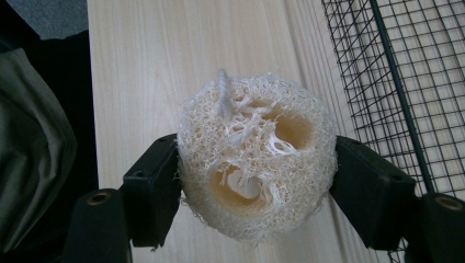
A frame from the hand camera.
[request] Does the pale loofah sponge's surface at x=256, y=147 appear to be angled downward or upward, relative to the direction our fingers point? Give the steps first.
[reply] Normal (right, down, forward): x=0.00, y=0.01, z=-1.00
Fingers: x=-0.01, y=-0.31, z=0.95
Result: up
